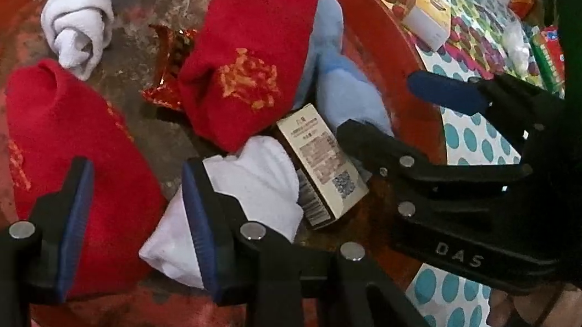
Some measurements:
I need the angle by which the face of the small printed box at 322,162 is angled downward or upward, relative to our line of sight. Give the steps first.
Normal (right, down, forward): [0.41, -0.35, -0.84]
Result: 24 degrees up

